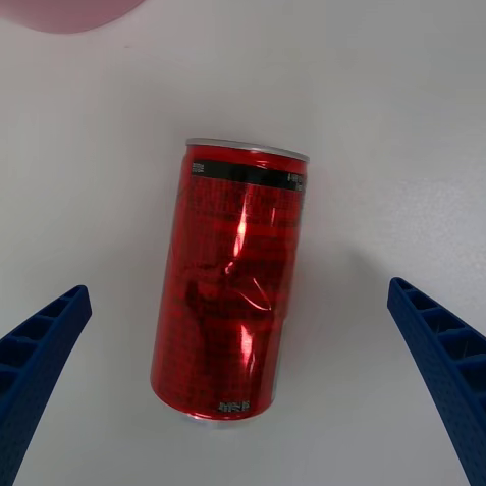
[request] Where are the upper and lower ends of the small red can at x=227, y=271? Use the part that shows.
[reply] x=241, y=142 and x=212, y=419
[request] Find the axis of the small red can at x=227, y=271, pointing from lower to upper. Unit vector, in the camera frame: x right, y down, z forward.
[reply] x=0.11, y=-0.98, z=-0.14
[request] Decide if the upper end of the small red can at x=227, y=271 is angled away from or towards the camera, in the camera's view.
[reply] Towards the camera
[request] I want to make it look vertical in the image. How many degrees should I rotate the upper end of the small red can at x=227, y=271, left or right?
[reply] Turn it left by 6 degrees
